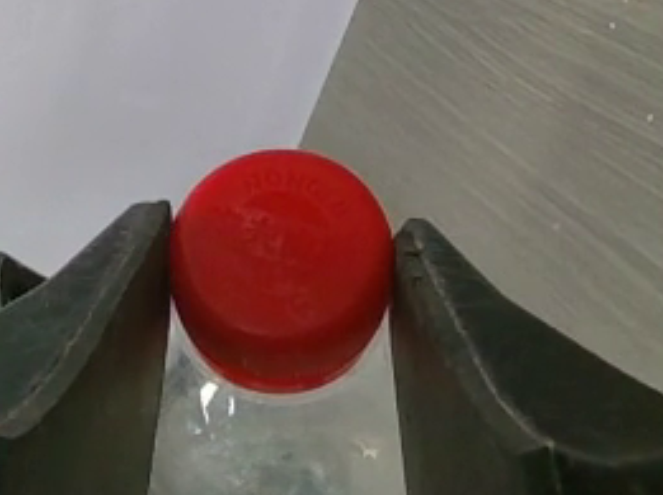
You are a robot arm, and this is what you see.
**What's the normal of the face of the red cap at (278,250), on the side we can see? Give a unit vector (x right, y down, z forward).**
x=0.03, y=-0.44, z=-0.90

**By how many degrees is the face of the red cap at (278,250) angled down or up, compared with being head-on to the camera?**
up by 26°

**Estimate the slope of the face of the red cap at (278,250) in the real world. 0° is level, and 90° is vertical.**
60°

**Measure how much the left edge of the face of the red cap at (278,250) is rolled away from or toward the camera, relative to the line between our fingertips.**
0°

